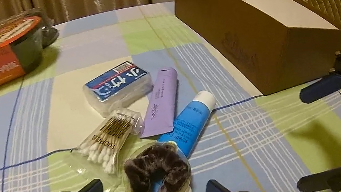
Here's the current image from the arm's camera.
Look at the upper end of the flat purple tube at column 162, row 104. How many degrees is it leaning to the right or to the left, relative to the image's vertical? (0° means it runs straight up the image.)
Right by 11 degrees
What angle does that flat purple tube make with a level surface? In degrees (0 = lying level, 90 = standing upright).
9 degrees
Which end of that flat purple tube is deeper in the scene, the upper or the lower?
Upper
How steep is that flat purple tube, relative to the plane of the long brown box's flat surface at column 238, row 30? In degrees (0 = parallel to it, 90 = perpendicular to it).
30 degrees
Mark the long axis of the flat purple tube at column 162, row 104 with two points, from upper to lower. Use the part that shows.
column 169, row 67 and column 155, row 140
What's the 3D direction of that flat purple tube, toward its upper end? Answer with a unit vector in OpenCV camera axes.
[0.13, -0.77, 0.63]
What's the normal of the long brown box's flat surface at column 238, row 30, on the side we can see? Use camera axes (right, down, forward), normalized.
[-0.92, 0.27, -0.29]
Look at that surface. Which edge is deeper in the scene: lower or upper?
Lower
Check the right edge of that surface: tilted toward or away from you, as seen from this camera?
Toward
